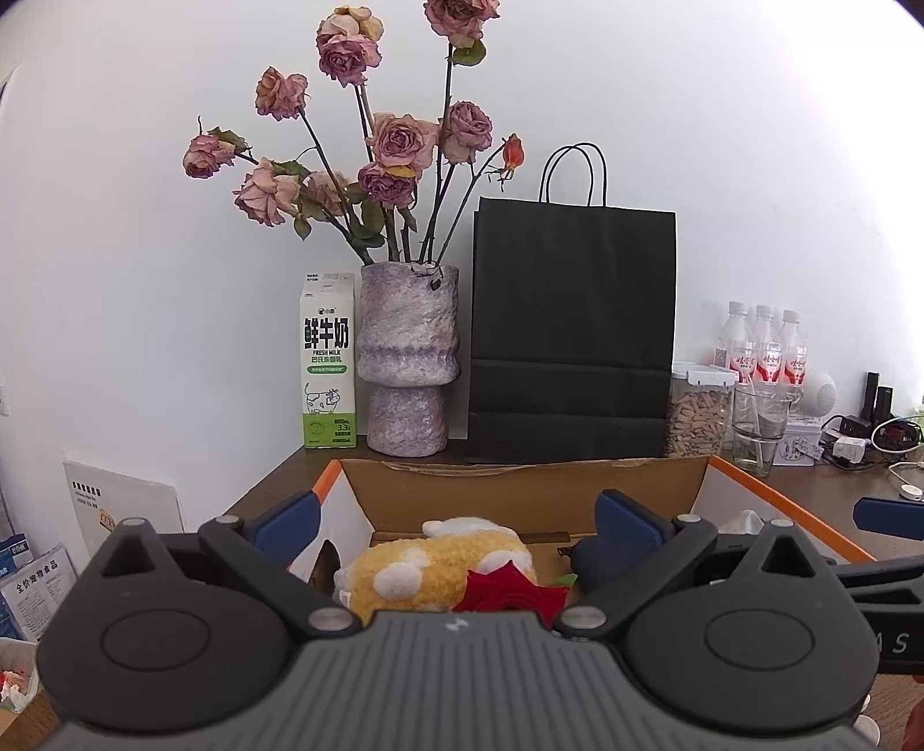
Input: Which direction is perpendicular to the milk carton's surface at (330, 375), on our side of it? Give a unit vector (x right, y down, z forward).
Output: x=0.20, y=0.14, z=-0.97
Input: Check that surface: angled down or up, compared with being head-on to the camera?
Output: Down.
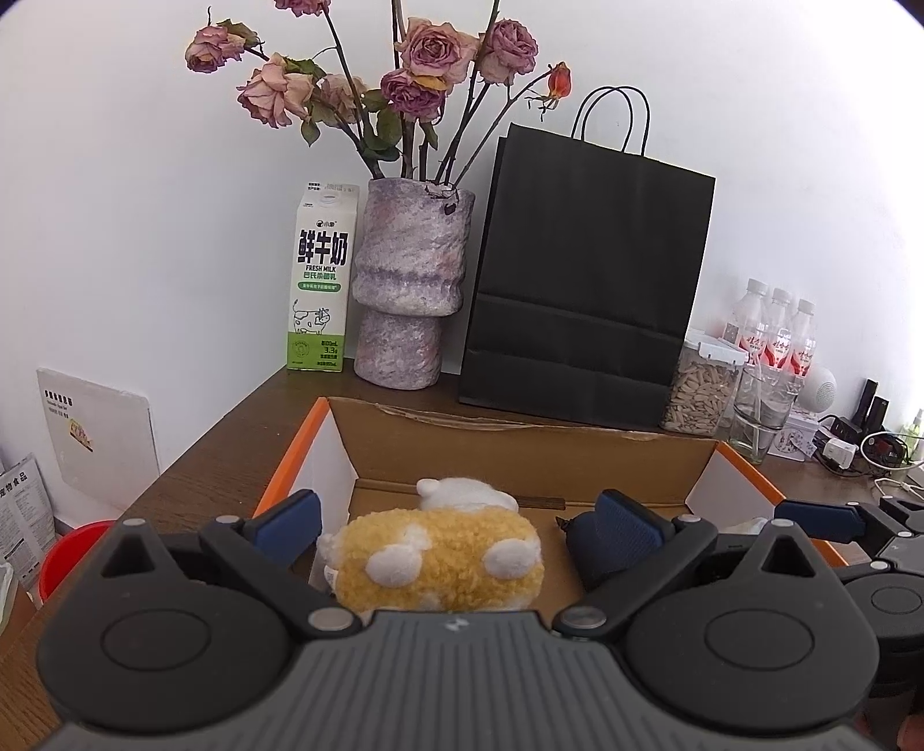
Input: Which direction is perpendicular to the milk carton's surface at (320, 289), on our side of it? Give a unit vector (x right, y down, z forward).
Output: x=0.22, y=0.34, z=-0.91
